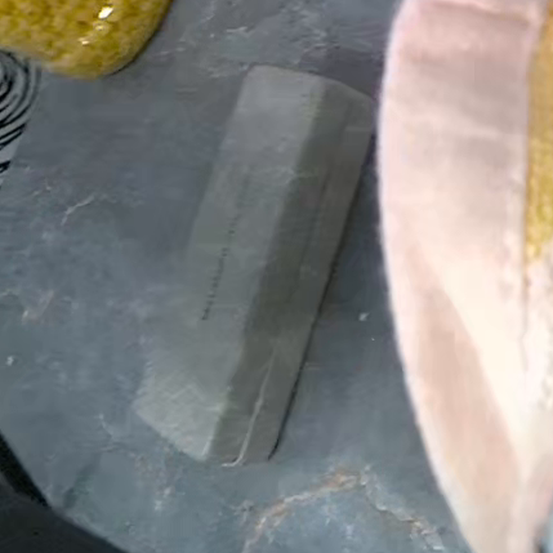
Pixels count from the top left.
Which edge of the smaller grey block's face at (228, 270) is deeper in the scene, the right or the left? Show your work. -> Normal (right, down, forward): (-0.79, -0.16, -0.59)
Result: The left edge
